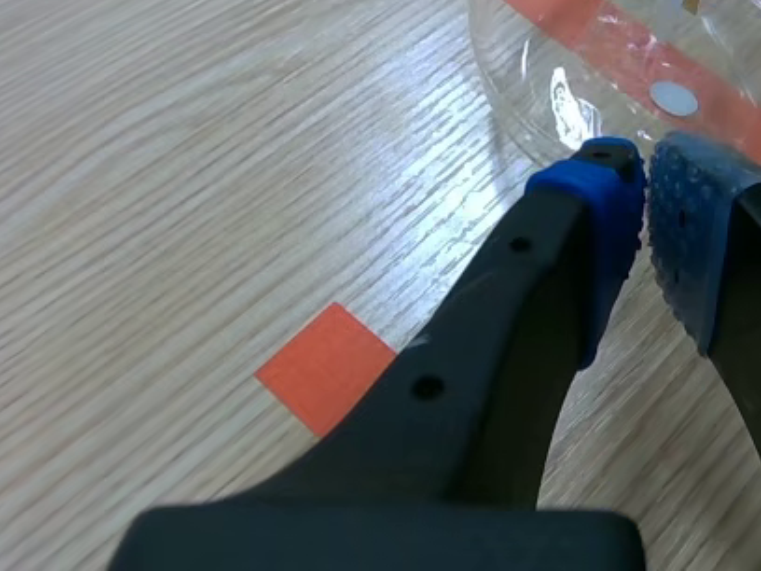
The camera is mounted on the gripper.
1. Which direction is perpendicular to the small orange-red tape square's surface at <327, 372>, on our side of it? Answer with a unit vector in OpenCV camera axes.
[-0.23, -0.42, -0.88]
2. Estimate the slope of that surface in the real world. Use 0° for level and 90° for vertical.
1°
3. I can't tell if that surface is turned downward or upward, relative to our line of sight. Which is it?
up
